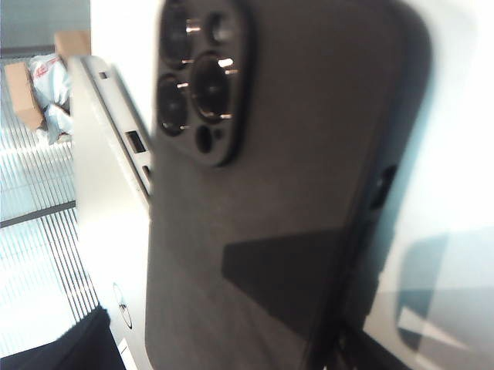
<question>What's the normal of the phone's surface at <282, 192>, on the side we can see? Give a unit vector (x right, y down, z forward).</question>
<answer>(-0.74, 0.20, -0.64)</answer>
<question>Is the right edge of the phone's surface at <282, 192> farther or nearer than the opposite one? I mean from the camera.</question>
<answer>nearer</answer>
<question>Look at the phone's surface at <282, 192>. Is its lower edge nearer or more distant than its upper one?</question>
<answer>more distant</answer>
